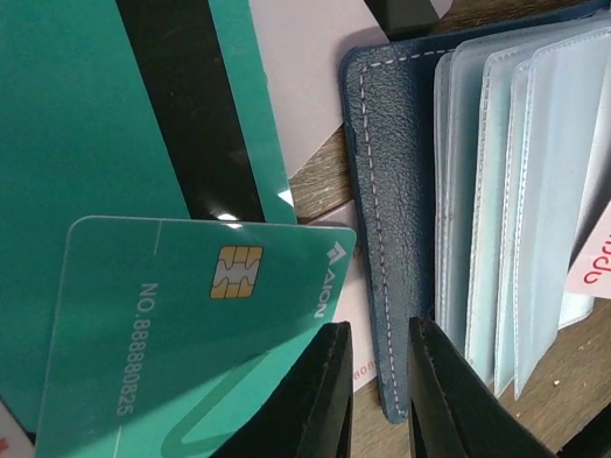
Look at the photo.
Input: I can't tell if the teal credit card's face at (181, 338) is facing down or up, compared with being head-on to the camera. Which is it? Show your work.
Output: Normal (right, down, forward): (0.44, 0.41, -0.80)
Result: Down
